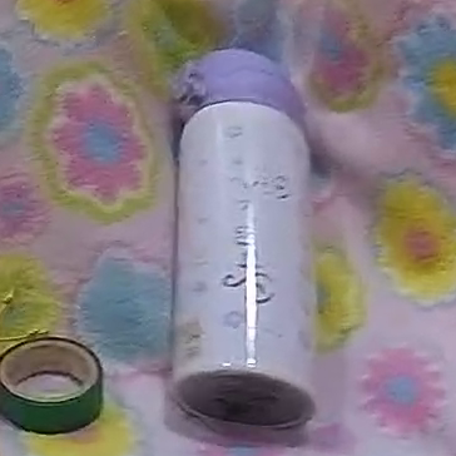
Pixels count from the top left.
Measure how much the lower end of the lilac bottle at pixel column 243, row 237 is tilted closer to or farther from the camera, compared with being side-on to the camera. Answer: Closer to the camera by 35°.
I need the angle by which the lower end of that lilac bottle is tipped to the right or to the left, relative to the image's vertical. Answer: To the left by 1°.
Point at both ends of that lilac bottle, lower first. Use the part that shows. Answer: column 233, row 426 and column 242, row 50
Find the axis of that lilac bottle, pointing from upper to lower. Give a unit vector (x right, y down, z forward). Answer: x=-0.06, y=0.82, z=-0.56
